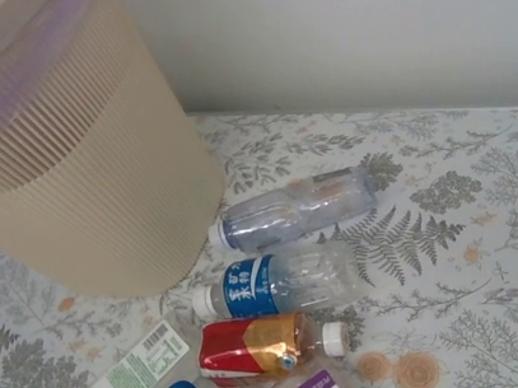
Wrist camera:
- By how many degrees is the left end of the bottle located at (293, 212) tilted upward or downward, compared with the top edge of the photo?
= 20 degrees down
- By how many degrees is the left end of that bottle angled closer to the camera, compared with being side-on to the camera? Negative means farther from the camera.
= -8
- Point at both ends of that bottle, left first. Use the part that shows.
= (211, 242) and (373, 183)
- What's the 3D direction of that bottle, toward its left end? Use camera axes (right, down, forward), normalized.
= [-0.92, 0.36, 0.18]
